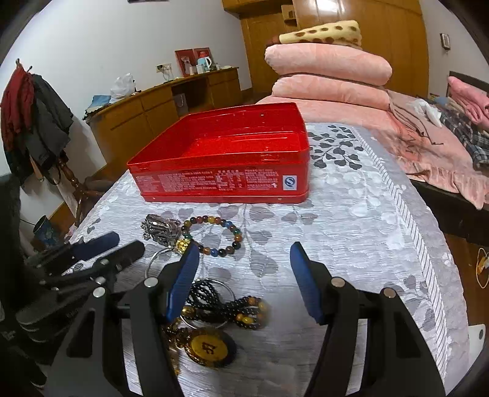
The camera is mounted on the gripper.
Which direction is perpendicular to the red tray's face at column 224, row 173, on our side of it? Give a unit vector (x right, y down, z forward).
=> (-0.18, 0.65, -0.74)
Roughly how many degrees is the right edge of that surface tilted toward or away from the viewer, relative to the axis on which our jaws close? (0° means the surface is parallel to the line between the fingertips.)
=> 10° toward.
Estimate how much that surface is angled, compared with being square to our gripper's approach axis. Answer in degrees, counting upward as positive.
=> -27
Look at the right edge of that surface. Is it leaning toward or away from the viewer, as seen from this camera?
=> Toward.
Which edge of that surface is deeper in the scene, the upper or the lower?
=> Lower.
